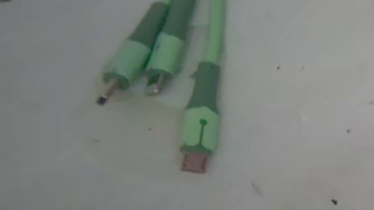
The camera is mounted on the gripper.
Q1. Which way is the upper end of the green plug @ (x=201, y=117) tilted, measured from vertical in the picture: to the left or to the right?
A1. To the right

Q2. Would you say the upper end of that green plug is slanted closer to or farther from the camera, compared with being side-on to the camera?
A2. Farther from the camera

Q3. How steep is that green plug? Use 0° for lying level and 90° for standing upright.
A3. 1 degree

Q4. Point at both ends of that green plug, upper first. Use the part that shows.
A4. (x=209, y=62) and (x=193, y=172)

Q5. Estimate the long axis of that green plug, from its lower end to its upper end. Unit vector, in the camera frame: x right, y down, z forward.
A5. (0.14, -0.90, 0.41)

